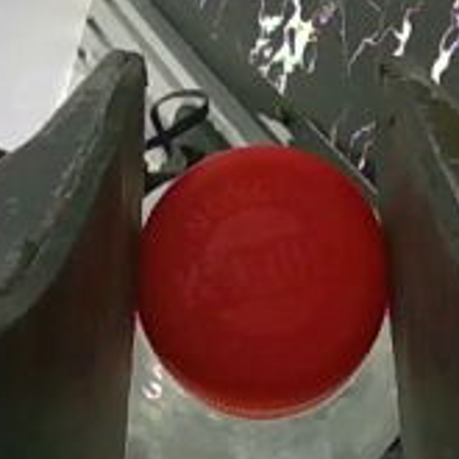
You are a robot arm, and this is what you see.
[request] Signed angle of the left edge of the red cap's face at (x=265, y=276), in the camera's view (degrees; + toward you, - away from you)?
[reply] 2
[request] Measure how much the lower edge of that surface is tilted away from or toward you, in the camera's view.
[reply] 4° toward
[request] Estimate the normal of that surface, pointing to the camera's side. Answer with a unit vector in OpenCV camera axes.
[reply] (0.00, -0.10, -0.99)
